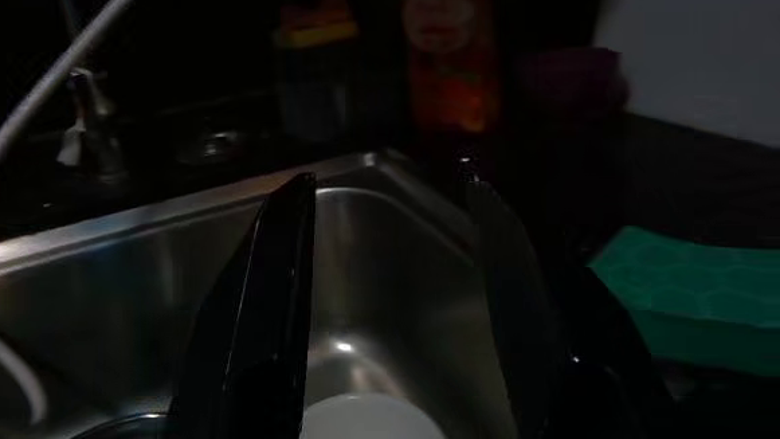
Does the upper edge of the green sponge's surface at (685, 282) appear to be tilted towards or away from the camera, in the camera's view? away
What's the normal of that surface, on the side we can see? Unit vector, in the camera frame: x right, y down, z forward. (-0.12, -0.86, -0.49)
